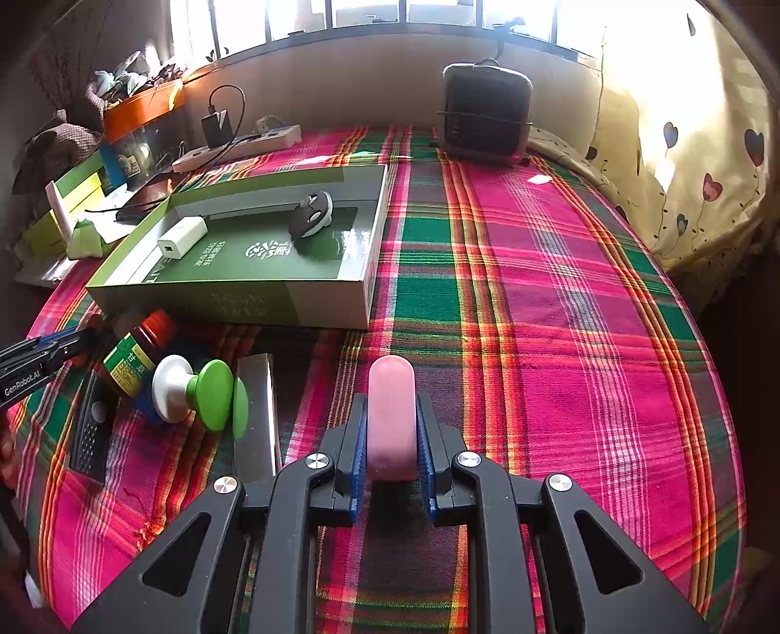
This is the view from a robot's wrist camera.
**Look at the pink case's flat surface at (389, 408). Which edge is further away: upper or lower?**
upper

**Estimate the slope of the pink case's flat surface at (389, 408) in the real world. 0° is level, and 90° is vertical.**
12 degrees

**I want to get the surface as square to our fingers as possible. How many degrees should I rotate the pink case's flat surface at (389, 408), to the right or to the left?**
0 degrees

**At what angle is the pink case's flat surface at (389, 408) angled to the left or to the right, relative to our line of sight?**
0 degrees

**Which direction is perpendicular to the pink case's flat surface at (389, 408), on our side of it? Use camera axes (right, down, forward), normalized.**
(0.01, -0.48, -0.88)

